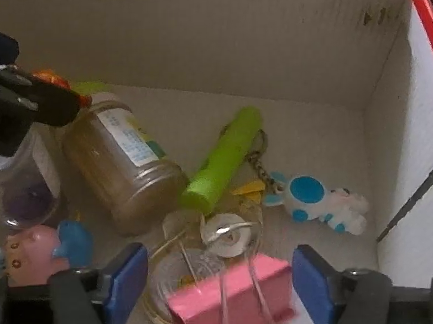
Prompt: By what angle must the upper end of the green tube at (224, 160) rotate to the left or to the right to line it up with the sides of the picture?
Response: turn it to the left by 31 deg

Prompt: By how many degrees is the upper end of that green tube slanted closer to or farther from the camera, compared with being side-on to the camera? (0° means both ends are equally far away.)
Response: farther from the camera by 46 deg

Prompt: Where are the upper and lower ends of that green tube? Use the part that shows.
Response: (255, 107) and (193, 212)

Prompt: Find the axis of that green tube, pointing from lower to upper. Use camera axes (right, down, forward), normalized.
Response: (0.37, -0.61, 0.70)

